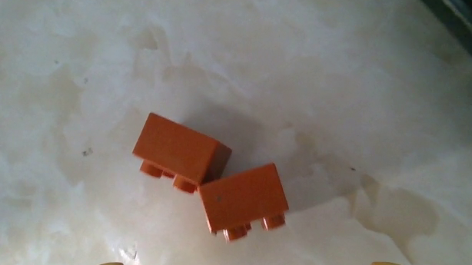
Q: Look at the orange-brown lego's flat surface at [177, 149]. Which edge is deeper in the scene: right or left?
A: Left
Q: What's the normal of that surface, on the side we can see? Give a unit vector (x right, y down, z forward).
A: (-0.12, -0.21, -0.97)
